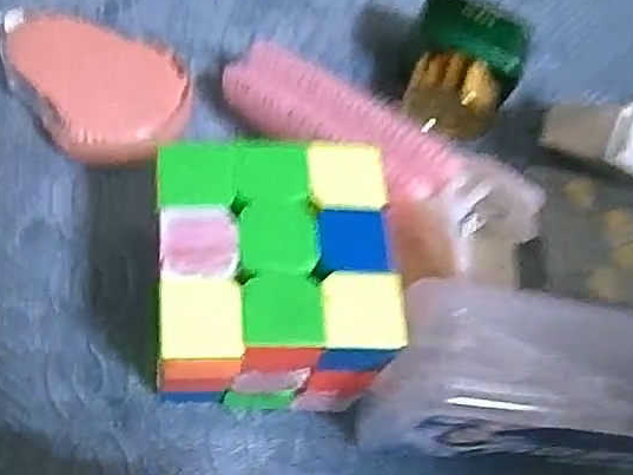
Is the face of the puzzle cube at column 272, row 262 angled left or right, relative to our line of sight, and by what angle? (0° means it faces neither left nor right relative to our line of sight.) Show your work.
Normal (right, down, forward): (0.18, -0.42, -0.89)
Result: right by 8 degrees
